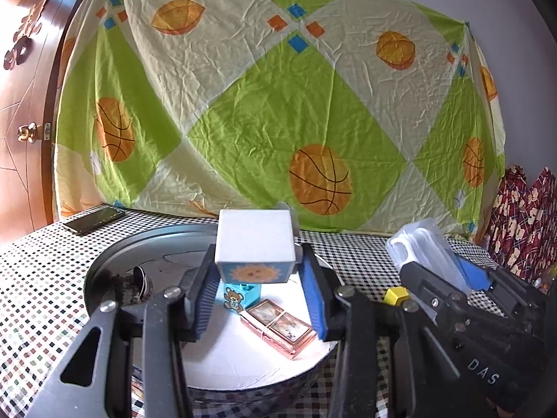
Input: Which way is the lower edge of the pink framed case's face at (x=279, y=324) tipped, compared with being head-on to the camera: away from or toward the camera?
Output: toward
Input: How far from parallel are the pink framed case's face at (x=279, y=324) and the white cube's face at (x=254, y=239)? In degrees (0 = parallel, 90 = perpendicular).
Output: 34°
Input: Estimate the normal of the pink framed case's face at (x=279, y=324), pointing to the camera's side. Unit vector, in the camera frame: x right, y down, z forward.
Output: [0.13, -0.95, -0.30]
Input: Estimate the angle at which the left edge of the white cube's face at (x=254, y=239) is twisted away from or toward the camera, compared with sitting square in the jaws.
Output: 0°
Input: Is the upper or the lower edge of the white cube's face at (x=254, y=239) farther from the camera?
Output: upper
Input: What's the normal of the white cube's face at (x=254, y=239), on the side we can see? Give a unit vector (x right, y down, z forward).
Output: [0.09, -0.62, -0.78]
